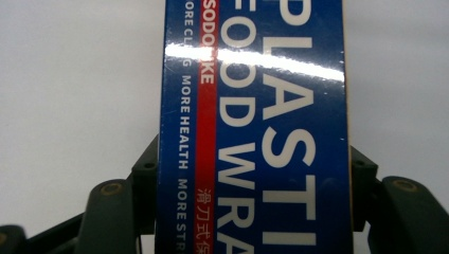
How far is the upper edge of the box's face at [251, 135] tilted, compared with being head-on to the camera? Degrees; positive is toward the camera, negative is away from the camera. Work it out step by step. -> Normal (right, down, forward): x=-0.03, y=-0.07, z=-1.00
Result: -2
